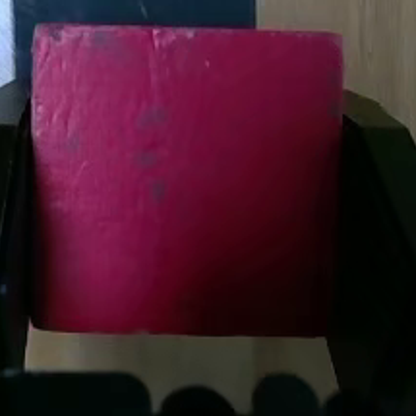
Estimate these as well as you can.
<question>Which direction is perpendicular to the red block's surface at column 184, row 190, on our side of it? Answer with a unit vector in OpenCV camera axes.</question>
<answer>x=0.19, y=0.17, z=-0.97</answer>
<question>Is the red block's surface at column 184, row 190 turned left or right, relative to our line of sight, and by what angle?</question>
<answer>Right by 9 degrees.</answer>
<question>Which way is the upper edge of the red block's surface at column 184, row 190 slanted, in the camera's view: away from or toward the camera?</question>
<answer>Toward.</answer>
